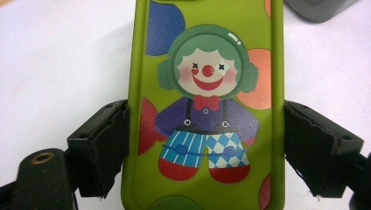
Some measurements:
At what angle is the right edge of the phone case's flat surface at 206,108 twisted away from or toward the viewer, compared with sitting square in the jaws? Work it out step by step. Normal (right, down, forward): [0.01, -0.10, -0.99]
Line between the fingertips: [1.00, 0.01, 0.00]
Result: 0 degrees
